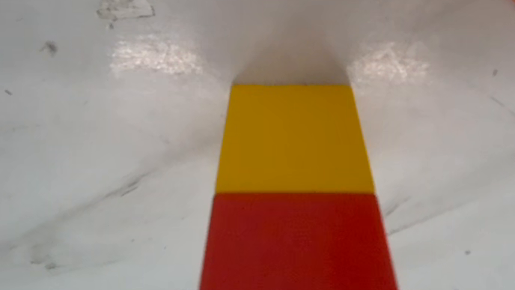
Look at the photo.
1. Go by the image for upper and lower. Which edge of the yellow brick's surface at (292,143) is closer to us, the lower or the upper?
lower
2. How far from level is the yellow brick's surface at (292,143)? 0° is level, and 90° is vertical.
89°
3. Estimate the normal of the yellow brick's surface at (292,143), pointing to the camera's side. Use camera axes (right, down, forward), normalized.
[-0.02, -0.82, -0.57]
